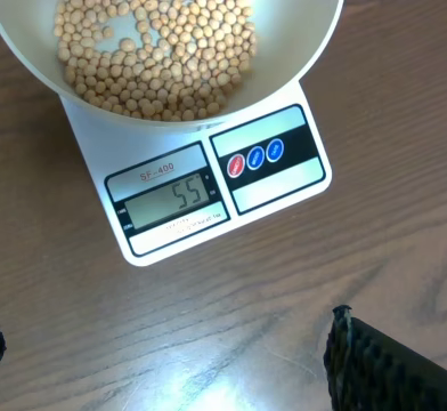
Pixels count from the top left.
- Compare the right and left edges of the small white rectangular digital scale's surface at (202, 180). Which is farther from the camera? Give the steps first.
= Normal (right, down, forward): x=0.26, y=0.00, z=-0.97
Result: right
